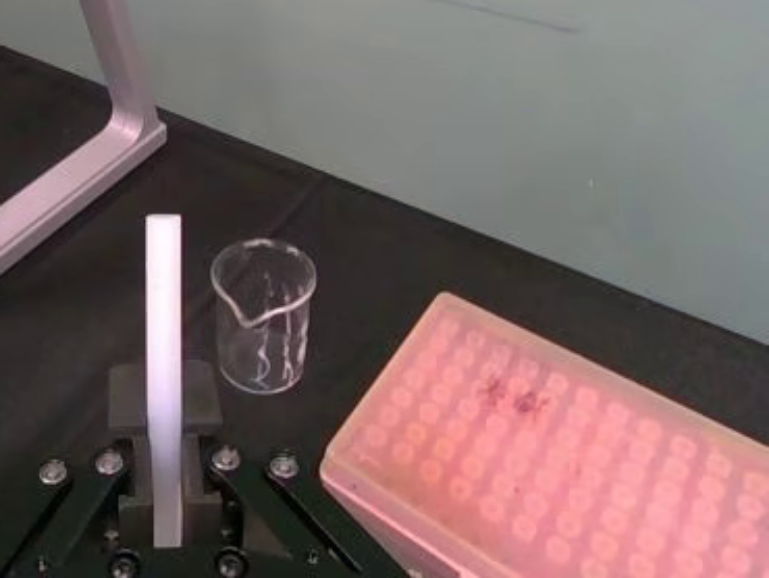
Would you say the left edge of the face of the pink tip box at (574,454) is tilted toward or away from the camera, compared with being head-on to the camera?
Toward the camera.
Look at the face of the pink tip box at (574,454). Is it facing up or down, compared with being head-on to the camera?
Up.
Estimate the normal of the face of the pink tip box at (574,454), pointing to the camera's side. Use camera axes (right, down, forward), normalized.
[0.14, -0.66, -0.74]
